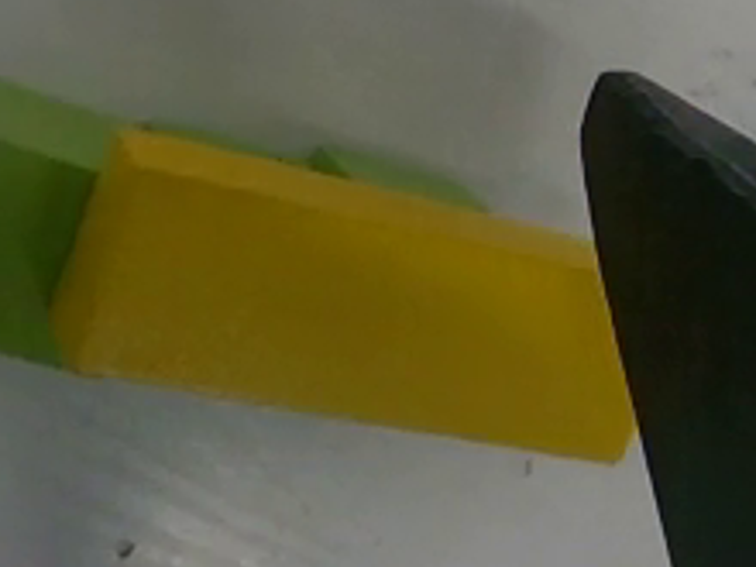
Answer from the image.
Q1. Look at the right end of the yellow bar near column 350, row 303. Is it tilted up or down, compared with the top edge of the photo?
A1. Down.

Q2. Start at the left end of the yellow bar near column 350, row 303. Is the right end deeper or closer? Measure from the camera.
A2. Deeper.

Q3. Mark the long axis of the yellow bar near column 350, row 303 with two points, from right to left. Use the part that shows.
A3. column 640, row 381 and column 74, row 229

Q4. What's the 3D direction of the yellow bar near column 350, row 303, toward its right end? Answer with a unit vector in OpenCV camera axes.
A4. [0.86, 0.22, 0.47]

